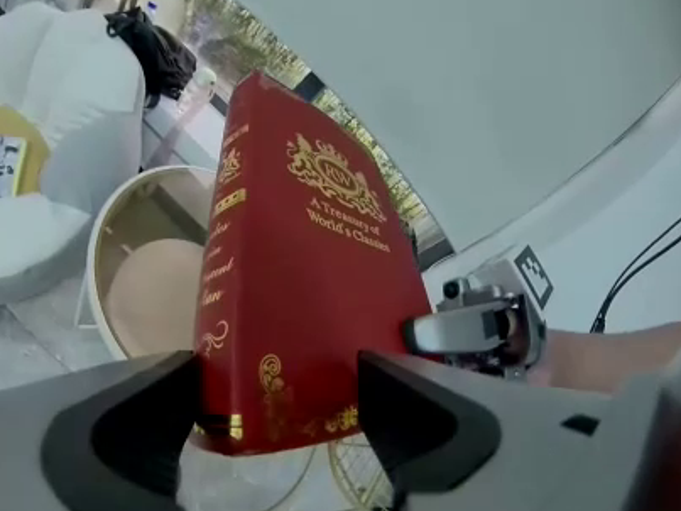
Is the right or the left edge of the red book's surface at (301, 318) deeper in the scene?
The right edge.

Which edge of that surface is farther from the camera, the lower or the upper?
The upper edge.

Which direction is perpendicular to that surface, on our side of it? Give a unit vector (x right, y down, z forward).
[0.72, -0.38, -0.57]

